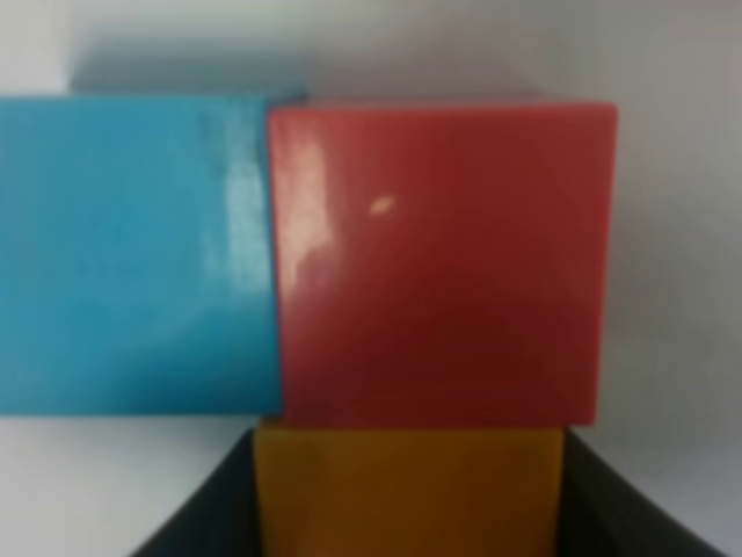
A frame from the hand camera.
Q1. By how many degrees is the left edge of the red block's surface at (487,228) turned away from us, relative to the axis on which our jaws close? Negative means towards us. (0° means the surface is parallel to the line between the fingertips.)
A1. 7

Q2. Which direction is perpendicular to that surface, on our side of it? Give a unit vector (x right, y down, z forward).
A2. x=-0.10, y=0.18, z=-0.98

